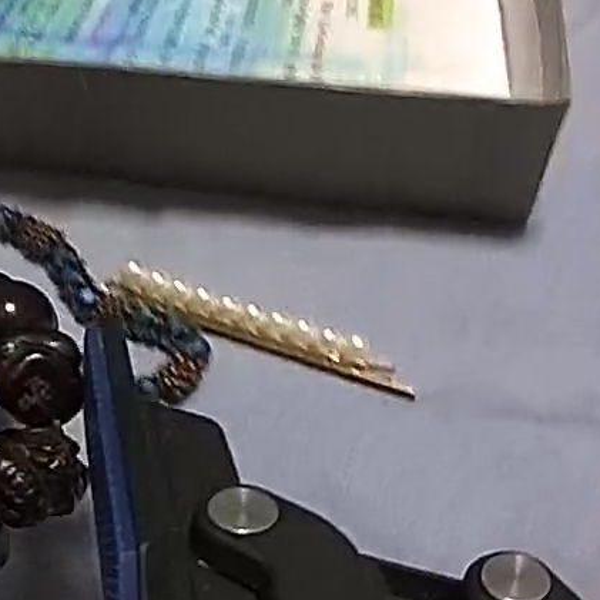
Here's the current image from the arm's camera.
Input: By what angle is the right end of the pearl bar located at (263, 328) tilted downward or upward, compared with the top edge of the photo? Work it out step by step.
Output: Ends: right (417, 383); left (109, 271)
Result: 20° down
